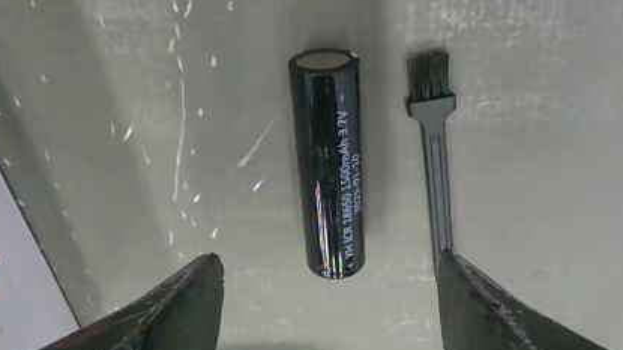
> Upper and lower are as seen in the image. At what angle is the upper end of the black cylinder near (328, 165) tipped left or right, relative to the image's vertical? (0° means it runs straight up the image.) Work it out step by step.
Ends: upper (321, 51); lower (335, 278)
Result: left by 4 degrees
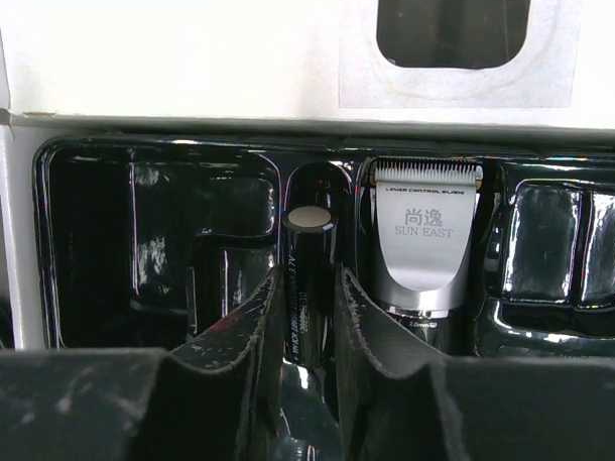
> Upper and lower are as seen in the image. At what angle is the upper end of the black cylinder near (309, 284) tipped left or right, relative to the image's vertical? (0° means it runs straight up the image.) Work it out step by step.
Ends: upper (308, 206); lower (309, 366)
Result: 0 degrees
